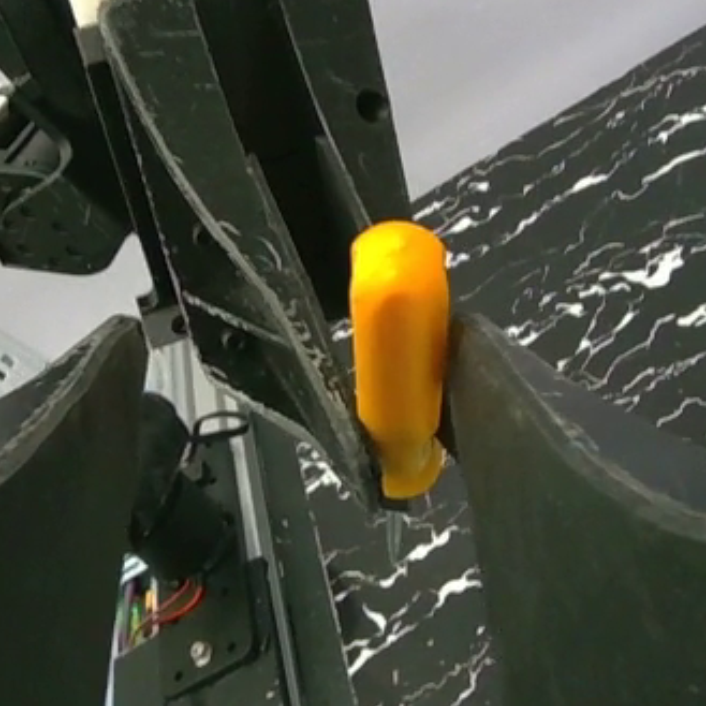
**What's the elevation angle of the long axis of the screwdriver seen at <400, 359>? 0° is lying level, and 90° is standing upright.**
65 degrees

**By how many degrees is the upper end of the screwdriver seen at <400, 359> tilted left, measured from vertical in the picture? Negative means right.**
2

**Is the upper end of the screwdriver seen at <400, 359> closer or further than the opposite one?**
closer

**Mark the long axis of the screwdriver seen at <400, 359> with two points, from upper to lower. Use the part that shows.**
<396, 221> and <405, 503>

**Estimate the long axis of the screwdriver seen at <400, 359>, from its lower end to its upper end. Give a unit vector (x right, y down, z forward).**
(-0.06, -0.65, -0.76)

